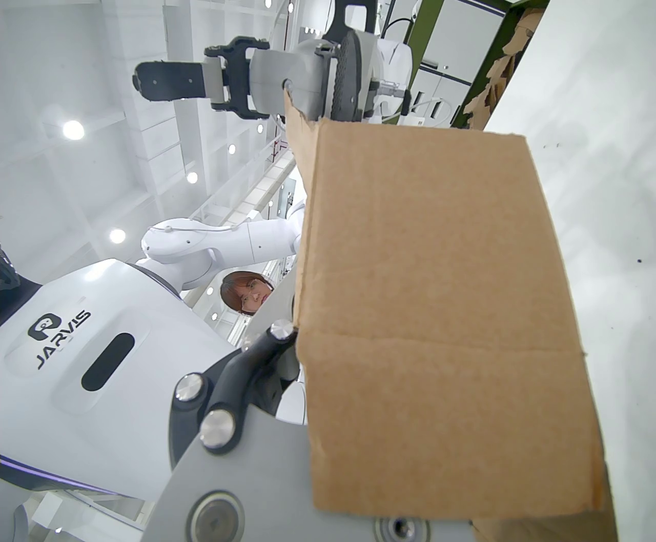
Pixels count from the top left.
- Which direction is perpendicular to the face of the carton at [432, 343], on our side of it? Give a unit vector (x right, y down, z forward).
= (0.01, -0.37, -0.93)
